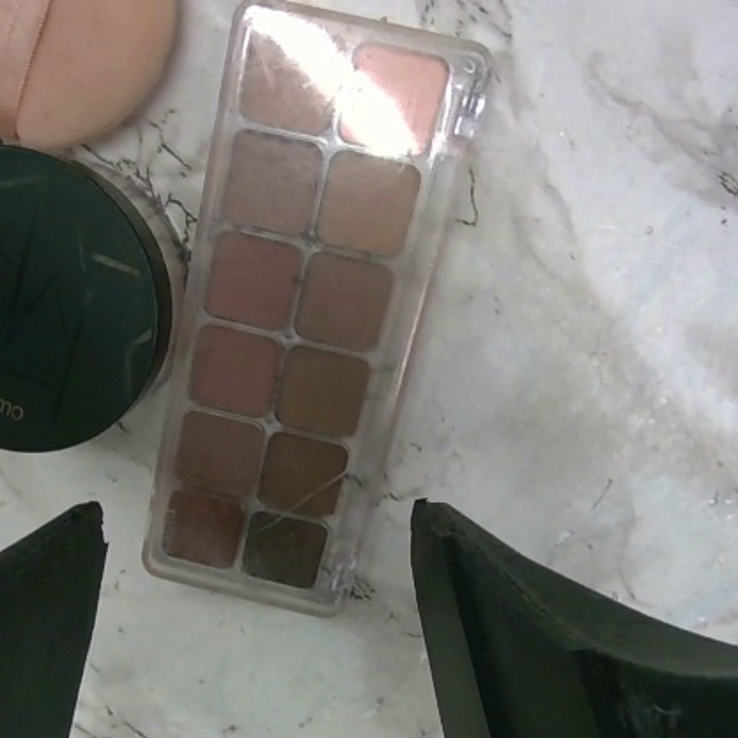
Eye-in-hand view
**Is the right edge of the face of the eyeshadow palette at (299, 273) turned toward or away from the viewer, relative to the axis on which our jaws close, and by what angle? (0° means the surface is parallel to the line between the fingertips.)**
5 degrees toward

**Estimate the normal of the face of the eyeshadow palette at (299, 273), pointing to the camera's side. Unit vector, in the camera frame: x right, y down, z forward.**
x=0.02, y=0.18, z=-0.98

